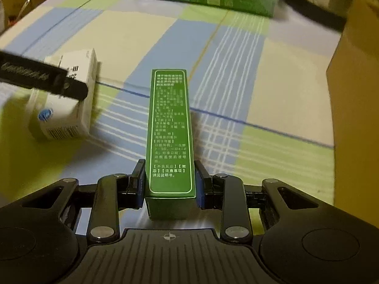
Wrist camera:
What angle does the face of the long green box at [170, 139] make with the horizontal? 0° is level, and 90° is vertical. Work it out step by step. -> Normal (right, down, forward): (0.05, -0.52, -0.85)
Up: (0.03, -0.51, -0.86)
Result: 1°
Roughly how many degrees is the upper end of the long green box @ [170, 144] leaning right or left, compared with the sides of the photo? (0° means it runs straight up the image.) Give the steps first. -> Ends: upper [167, 69]; lower [173, 219]
Result: left by 2°
